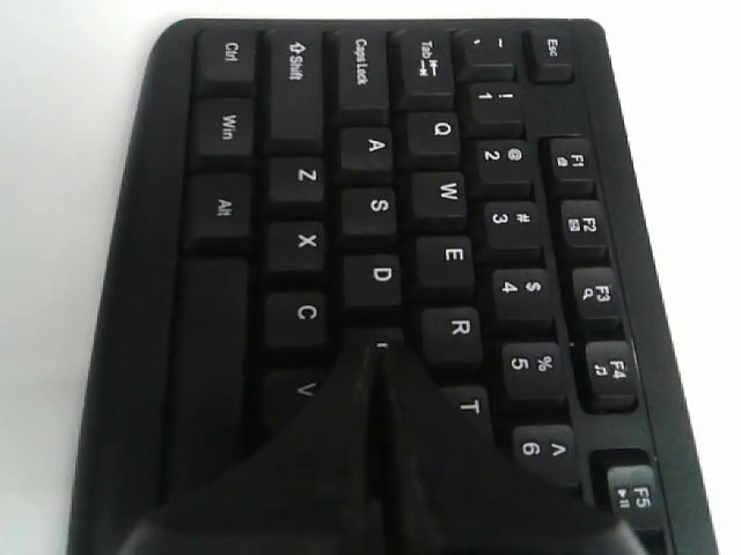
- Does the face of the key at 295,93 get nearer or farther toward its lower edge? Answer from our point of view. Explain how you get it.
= Normal (right, down, forward): [0.06, -0.32, -0.95]
Result: nearer
